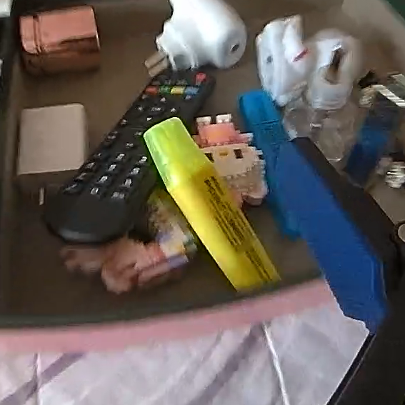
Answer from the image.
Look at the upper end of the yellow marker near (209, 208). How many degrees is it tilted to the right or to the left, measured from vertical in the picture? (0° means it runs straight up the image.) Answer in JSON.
{"direction": "left", "degrees": 32}
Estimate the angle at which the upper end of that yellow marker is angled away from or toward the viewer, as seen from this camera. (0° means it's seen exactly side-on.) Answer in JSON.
{"direction": "toward", "degrees": 4}
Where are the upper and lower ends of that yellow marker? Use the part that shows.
(156, 124) and (262, 290)
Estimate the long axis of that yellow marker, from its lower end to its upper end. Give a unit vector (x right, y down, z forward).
(-0.53, -0.85, -0.05)
